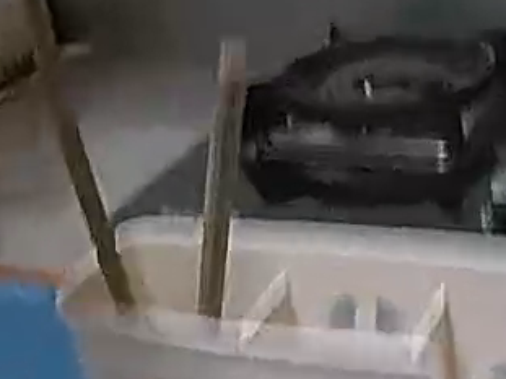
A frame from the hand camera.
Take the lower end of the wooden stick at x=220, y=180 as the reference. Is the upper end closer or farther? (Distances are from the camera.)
Closer
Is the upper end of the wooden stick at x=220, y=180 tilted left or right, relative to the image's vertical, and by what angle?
Right by 6°
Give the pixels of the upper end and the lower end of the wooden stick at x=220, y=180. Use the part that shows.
x=236, y=41 and x=207, y=320
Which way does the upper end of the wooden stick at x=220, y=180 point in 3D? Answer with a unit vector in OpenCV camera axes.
x=0.09, y=-0.76, z=-0.64
